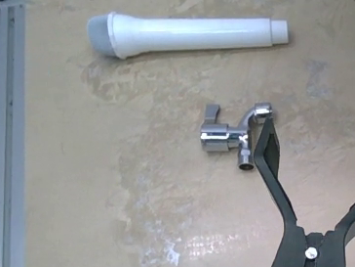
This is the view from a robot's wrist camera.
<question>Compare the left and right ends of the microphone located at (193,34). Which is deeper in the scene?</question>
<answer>Left</answer>
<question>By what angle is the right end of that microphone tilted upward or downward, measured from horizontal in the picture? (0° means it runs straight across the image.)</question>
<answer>1° up</answer>
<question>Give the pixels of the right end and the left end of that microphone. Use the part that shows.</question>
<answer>(287,32) and (88,37)</answer>
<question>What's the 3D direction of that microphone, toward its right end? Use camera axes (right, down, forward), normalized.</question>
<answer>[0.97, -0.08, -0.23]</answer>
